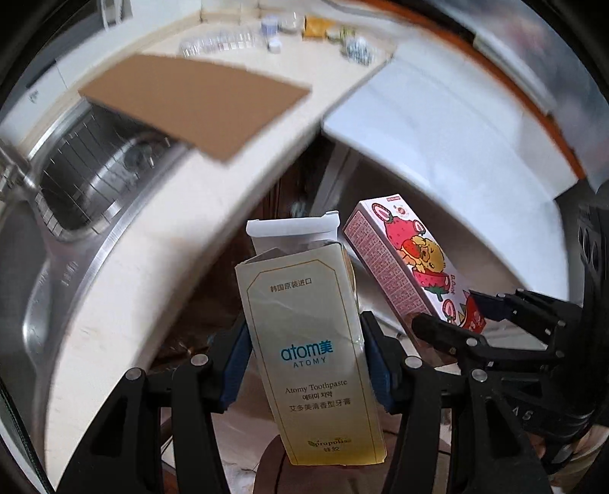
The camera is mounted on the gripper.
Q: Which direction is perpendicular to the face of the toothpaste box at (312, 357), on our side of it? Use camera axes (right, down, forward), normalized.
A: x=-0.16, y=-0.23, z=-0.96
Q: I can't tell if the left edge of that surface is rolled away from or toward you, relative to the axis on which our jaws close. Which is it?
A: Away
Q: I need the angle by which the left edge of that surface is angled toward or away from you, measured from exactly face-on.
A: 7° away
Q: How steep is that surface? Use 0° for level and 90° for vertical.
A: 19°
